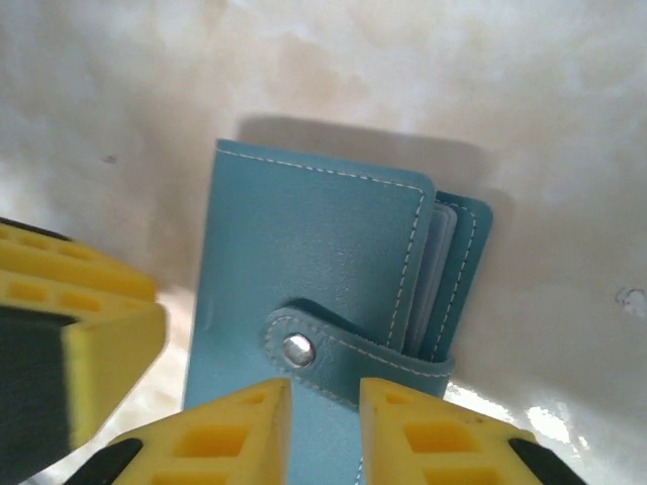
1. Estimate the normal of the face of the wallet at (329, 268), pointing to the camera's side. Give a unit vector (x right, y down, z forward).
(-0.45, 0.13, -0.88)
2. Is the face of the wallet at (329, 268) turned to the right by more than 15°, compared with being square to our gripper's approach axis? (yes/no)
No
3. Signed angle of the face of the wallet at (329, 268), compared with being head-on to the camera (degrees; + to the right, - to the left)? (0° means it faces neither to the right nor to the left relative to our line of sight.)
-27
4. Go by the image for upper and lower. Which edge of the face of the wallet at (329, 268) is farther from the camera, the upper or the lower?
Lower
